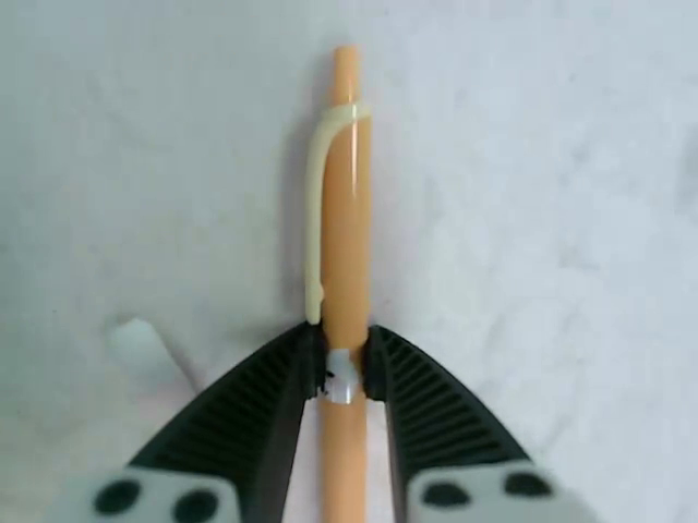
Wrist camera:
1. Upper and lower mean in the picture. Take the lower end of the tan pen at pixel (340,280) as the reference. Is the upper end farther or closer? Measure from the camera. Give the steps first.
Ends: upper (336,47); lower (344,522)
Axis, lower to upper (right, down, forward): x=-0.01, y=-0.98, z=-0.21
Result: closer
